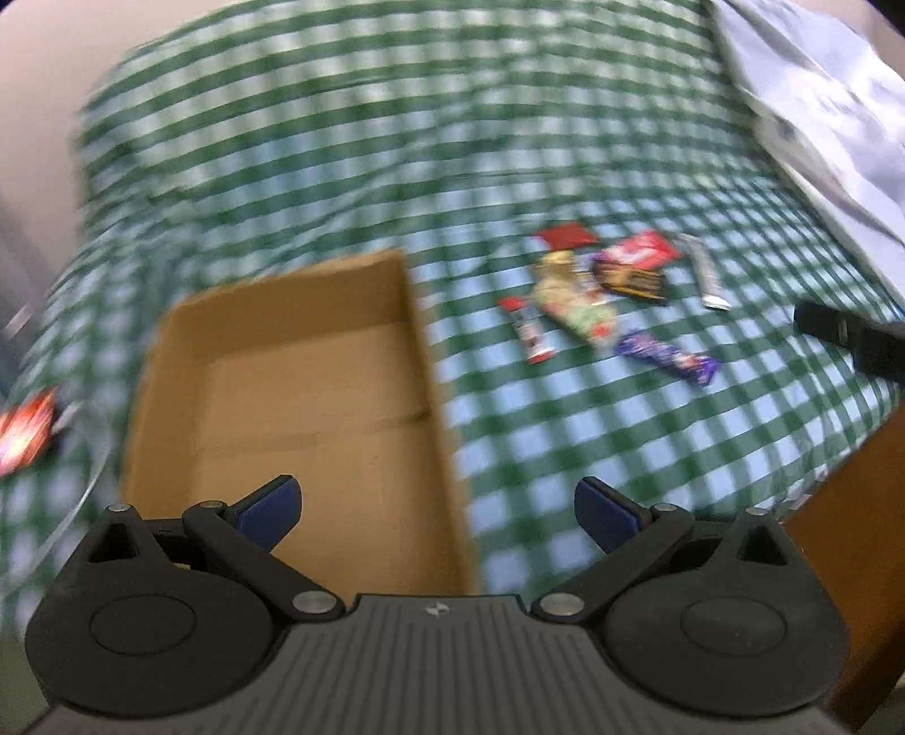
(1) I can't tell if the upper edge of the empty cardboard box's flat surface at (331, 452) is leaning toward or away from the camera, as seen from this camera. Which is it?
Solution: Away from the camera
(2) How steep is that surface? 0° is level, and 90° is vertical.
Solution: 3 degrees
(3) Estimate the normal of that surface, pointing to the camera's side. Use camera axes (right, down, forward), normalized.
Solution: [-0.06, -0.59, -0.80]
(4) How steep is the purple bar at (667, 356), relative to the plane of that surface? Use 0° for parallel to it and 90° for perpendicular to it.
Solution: 5 degrees
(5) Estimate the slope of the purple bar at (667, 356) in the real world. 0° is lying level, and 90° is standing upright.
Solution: 3 degrees
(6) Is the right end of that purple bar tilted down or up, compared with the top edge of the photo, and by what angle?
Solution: Down by 21 degrees
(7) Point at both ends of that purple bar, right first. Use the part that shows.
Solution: (716, 376) and (618, 338)
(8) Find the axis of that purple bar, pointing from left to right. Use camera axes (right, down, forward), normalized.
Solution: [0.84, 0.34, -0.43]
